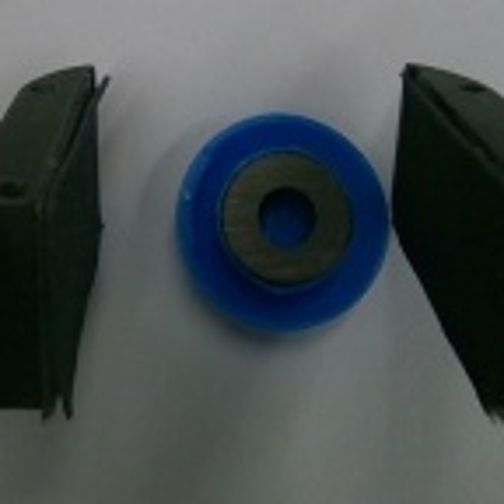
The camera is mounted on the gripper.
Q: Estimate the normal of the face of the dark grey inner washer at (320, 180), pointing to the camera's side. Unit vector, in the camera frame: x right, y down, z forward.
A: x=0.19, y=-0.05, z=-0.98
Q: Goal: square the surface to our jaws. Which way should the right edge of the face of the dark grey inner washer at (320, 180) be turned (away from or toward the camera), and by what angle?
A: turn it toward the camera by 5 deg
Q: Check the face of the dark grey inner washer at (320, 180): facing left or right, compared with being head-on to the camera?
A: right
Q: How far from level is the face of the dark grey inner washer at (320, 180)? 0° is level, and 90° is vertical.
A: 1 deg
